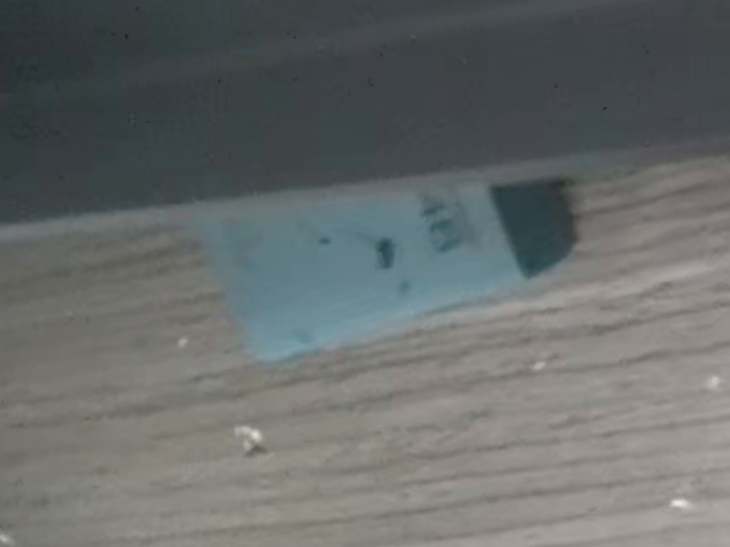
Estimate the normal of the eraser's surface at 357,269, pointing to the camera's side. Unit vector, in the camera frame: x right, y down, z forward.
[-0.66, 0.38, -0.66]
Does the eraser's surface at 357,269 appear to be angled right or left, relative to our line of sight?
left
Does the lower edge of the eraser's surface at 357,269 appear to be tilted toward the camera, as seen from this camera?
no
